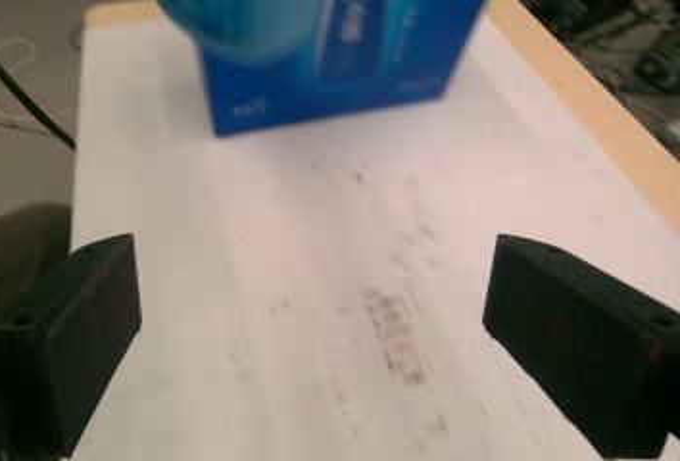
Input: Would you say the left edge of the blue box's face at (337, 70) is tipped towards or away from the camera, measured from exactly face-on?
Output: Towards.
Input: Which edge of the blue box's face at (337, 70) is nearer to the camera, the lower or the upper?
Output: Upper.
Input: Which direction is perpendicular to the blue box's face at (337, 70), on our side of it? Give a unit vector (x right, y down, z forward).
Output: (0.31, 0.83, -0.47)
